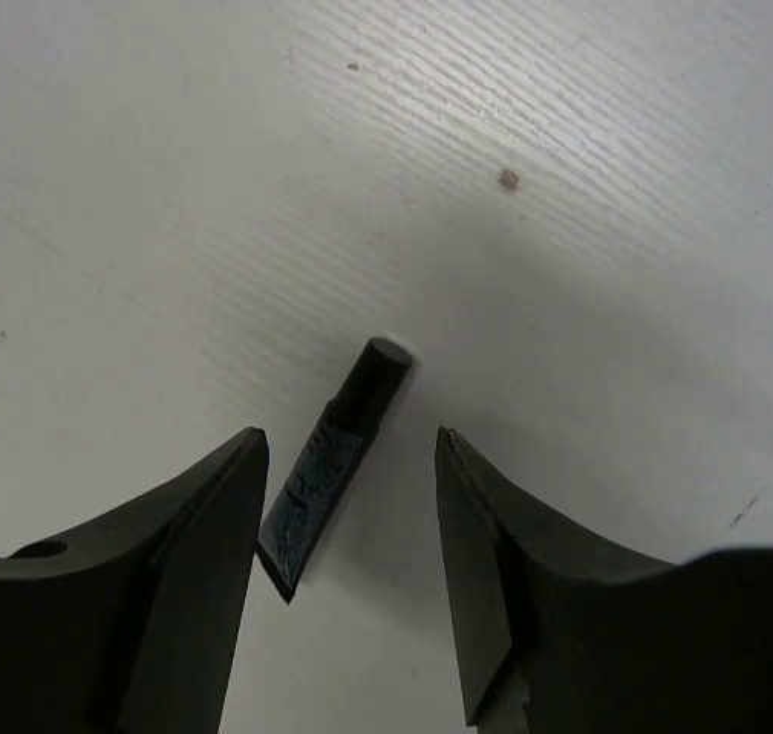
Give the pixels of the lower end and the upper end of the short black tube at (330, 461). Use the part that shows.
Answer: (261, 589) and (394, 342)
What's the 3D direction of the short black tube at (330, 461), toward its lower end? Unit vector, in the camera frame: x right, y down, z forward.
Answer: x=-0.46, y=0.85, z=0.27
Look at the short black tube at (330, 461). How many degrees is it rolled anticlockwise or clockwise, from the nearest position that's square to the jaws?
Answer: clockwise by 30 degrees
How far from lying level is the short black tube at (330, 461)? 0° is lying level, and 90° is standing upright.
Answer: 3 degrees
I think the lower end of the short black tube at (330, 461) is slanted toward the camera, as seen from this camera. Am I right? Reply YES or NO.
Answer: NO
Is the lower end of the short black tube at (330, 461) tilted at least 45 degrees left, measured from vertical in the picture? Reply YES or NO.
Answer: NO
